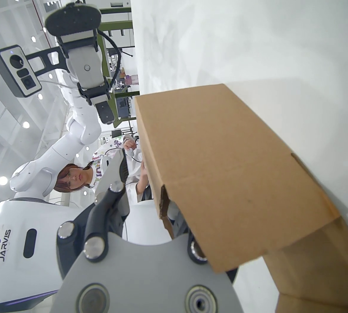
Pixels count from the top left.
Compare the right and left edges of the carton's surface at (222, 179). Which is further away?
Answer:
right
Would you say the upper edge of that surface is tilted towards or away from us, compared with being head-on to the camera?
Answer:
away
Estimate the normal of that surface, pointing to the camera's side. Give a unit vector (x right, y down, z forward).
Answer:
[0.12, -0.50, -0.86]
